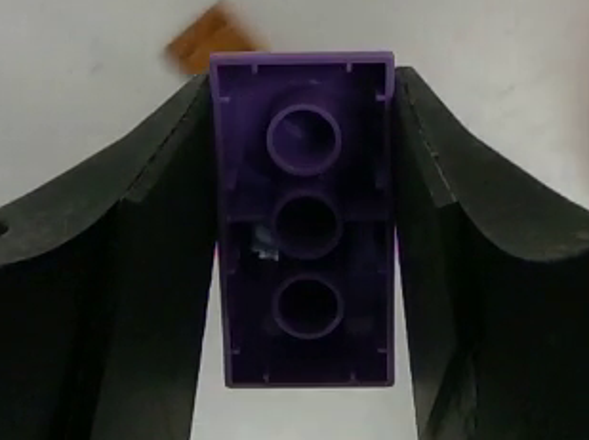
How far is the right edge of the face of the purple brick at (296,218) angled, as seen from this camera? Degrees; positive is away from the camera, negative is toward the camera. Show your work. Normal (right, down, forward): (-0.02, 0.31, -0.95)
Result: -1
